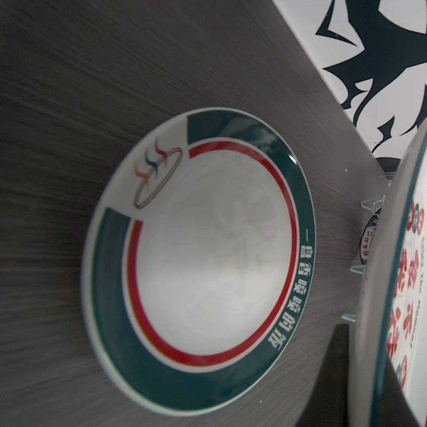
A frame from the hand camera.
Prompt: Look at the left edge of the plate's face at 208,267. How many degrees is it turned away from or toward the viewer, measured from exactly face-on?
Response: 41° toward.

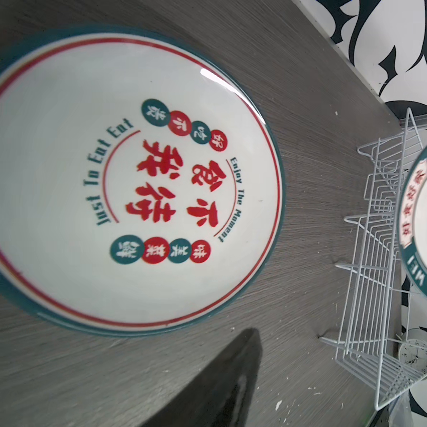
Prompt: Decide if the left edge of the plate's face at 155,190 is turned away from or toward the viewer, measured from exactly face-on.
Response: Toward.

